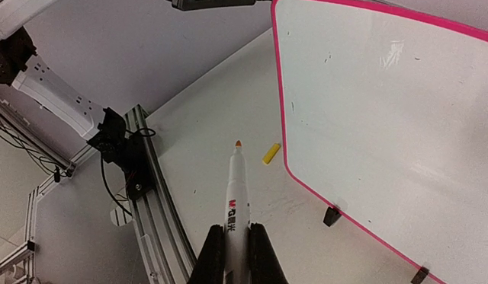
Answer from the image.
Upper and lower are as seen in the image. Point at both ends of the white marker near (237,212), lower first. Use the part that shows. (235,283) and (240,141)
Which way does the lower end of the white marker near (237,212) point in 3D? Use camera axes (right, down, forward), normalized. x=-0.01, y=0.57, z=-0.82
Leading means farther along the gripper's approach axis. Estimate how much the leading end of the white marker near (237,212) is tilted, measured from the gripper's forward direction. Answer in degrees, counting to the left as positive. -2
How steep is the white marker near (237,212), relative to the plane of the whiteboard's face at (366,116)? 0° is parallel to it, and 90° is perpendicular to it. 38°
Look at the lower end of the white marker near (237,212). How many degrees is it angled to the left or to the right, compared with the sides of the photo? Left by 2°
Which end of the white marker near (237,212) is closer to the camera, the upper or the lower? Lower
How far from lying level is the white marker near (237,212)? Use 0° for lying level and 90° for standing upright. 18°
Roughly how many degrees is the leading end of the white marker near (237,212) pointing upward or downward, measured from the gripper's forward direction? 0°
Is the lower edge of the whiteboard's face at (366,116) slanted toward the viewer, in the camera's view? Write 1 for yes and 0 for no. 0
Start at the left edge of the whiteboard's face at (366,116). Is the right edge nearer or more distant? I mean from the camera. Nearer
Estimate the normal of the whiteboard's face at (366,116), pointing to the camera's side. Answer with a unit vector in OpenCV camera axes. x=-0.77, y=0.50, z=-0.40
